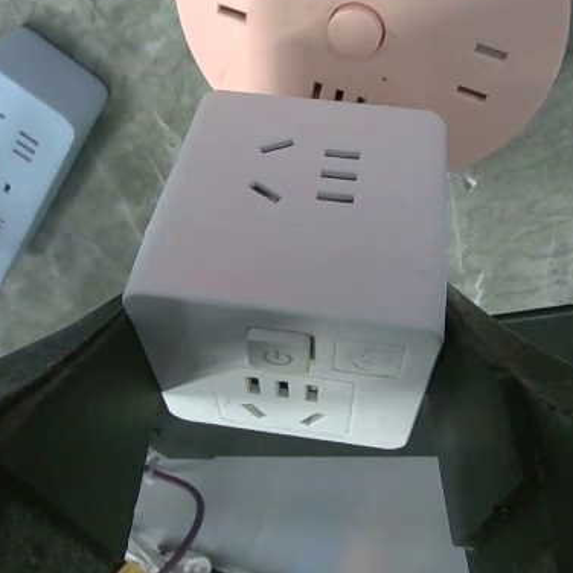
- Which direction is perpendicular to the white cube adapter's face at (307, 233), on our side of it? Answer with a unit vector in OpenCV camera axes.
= x=-0.04, y=-0.50, z=-0.87
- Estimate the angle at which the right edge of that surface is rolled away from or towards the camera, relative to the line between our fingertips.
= 1 degree away from the camera
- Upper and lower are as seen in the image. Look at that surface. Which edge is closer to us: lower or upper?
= the lower edge
